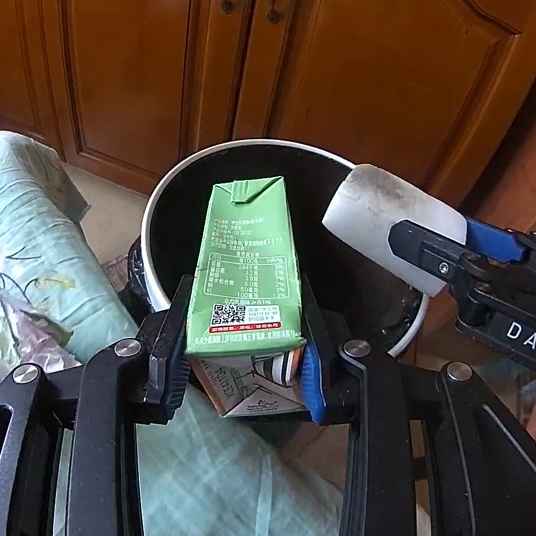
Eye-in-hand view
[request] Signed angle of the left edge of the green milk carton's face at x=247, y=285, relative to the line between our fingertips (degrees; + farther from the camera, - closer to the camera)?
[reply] 5
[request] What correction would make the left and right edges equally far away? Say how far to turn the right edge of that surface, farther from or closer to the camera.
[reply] Turn it farther from the camera by 5 degrees
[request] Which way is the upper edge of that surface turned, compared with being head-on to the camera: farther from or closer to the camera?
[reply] Farther
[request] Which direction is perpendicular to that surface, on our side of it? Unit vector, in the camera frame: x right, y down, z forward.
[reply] [-0.03, -0.70, -0.71]
